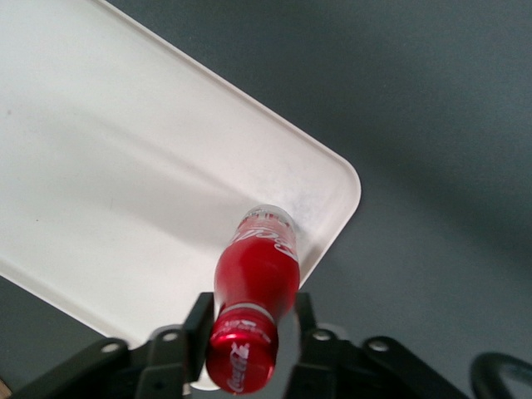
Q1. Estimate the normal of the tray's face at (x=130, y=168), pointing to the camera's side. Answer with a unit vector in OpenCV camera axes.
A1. x=-0.02, y=0.16, z=-0.99

